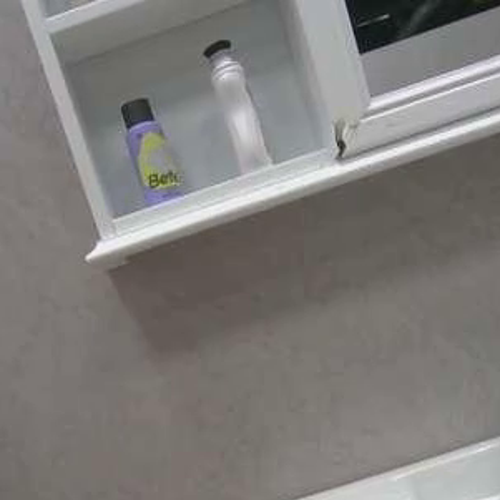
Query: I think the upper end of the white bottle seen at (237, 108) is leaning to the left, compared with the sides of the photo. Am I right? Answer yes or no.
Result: yes
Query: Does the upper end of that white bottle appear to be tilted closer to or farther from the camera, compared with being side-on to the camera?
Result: farther
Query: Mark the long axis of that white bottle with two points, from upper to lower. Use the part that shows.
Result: (216, 42) and (257, 169)
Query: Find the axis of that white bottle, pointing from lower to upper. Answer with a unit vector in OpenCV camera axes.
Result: x=-0.31, y=-0.94, z=0.13
